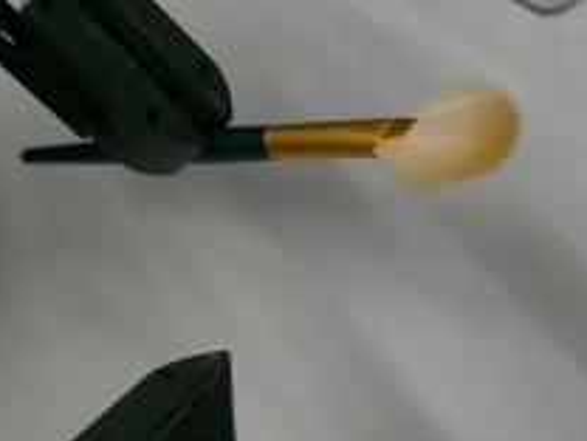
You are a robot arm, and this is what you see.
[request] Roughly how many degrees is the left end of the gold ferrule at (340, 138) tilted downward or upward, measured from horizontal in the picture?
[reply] 5 degrees downward
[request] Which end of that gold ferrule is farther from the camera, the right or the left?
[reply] the left end
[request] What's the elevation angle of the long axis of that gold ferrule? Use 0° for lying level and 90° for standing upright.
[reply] 13 degrees
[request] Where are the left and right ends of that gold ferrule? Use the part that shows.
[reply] (264, 145) and (414, 131)
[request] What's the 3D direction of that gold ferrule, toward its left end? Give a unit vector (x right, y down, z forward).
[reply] (-0.75, 0.02, 0.66)
